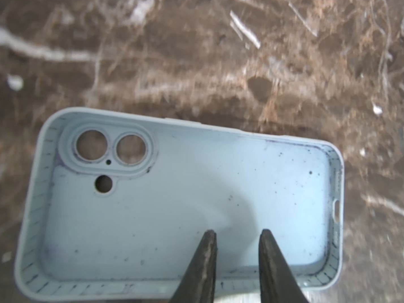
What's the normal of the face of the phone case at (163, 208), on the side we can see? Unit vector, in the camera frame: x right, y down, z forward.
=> [0.03, -0.01, -1.00]
